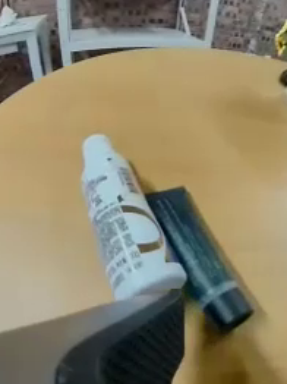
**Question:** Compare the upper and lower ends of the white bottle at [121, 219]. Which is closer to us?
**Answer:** lower

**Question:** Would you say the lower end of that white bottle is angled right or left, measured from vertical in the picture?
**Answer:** right

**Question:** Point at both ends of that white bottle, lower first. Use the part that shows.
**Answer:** [156, 301] and [94, 135]

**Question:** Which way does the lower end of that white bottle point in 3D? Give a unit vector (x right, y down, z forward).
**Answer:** (0.32, 0.67, -0.67)

